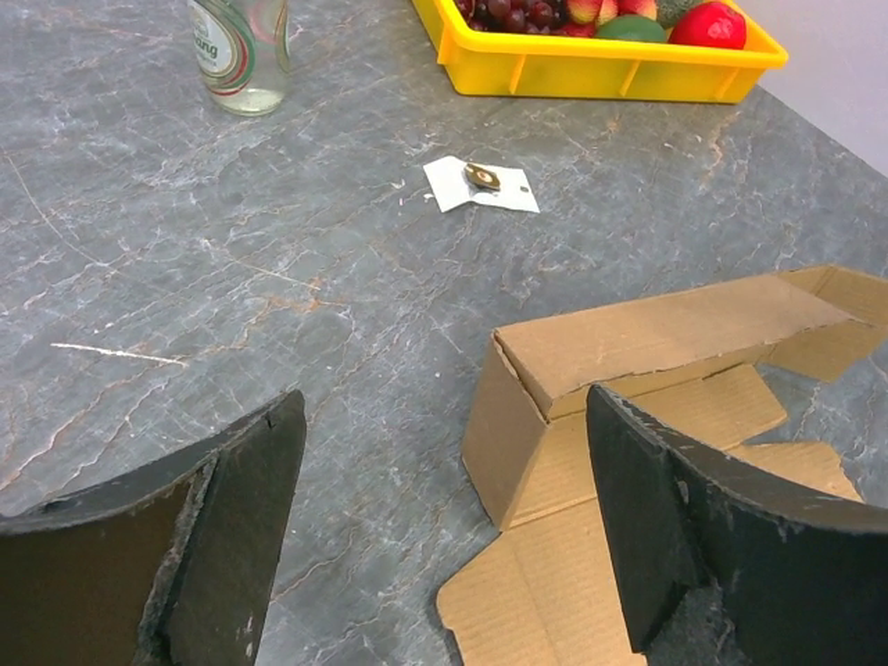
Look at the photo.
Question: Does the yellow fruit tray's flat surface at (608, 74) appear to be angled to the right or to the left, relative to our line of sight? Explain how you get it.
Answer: Normal (right, down, forward): (0.23, 0.92, -0.33)
Result: right

